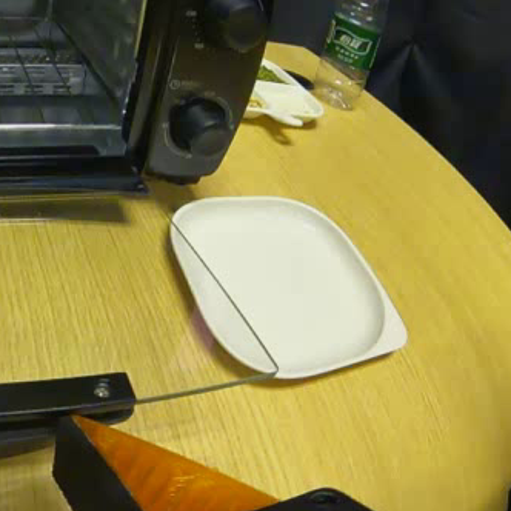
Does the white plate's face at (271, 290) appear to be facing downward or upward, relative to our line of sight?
up

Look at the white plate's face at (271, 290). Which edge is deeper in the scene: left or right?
right

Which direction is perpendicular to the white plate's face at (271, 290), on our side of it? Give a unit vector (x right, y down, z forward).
x=0.41, y=-0.62, z=-0.67

